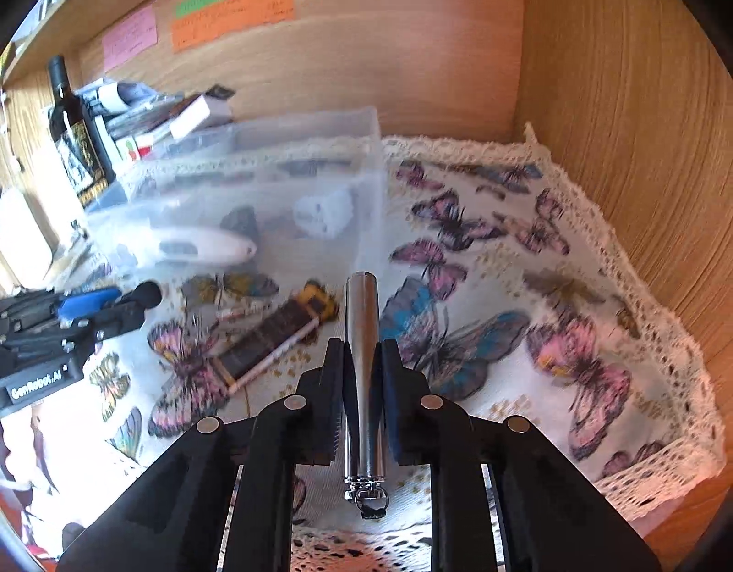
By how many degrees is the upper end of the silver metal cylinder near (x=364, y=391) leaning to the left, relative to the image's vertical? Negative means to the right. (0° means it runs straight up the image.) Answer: 2
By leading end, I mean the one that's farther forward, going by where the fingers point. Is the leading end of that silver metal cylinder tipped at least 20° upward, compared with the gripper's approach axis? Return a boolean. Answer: true
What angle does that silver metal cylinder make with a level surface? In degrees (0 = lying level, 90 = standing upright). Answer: 0°
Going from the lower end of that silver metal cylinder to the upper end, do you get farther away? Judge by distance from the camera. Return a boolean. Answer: true
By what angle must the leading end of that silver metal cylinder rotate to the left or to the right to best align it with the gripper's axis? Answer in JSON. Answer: {"turn": "right", "degrees": 1}
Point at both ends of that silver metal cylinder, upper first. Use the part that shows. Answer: (x=361, y=272) and (x=367, y=508)
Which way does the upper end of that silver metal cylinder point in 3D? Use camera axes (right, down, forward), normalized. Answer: [-0.03, -0.75, 0.66]
